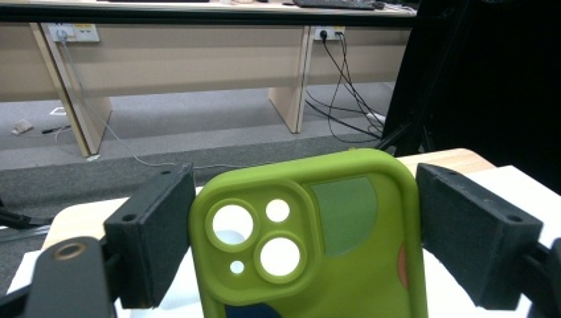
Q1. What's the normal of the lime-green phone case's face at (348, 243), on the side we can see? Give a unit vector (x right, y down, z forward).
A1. x=0.02, y=0.11, z=-0.99

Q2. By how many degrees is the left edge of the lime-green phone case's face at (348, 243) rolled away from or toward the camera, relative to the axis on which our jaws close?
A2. 1 degree toward

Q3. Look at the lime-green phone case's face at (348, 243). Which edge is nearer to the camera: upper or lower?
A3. upper

